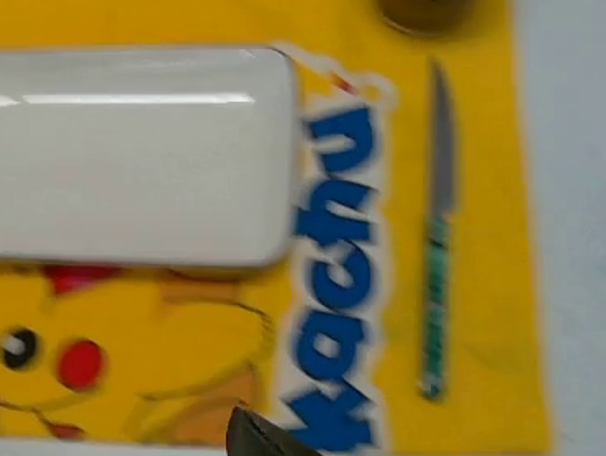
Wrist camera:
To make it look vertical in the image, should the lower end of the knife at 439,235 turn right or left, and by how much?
Turn it 3° right

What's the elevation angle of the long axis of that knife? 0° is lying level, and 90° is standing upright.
0°

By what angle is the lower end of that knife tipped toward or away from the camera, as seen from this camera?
22° toward

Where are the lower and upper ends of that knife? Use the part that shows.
431,398 and 446,57

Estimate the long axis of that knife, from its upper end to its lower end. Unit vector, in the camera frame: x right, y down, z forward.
x=-0.05, y=0.93, z=-0.37

